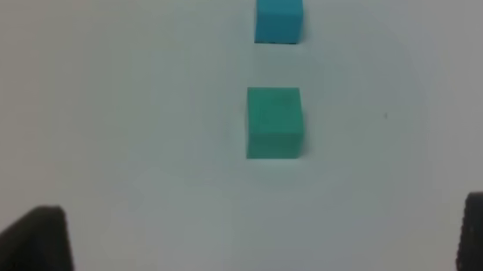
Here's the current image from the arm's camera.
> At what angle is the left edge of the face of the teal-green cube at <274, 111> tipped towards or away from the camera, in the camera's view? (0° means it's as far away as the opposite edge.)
5 degrees towards
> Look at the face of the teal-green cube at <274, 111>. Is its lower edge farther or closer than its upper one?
Closer
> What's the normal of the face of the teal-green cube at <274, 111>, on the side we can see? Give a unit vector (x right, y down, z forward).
[0.02, -0.50, -0.87]
